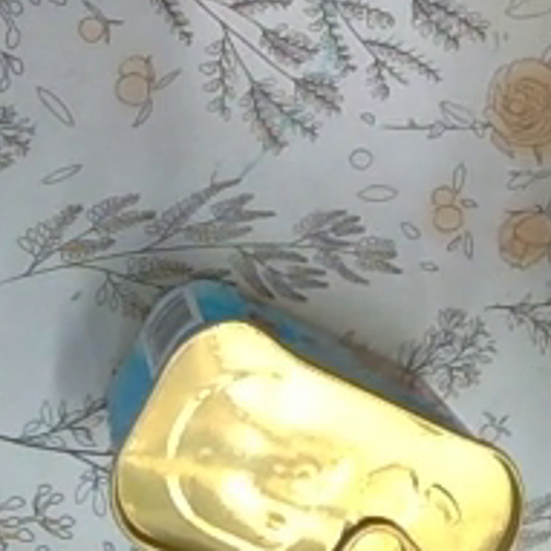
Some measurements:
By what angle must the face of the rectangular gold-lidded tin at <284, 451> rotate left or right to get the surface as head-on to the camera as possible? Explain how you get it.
Normal (right, down, forward): x=0.25, y=0.28, z=-0.93
Result: turn it 16° left

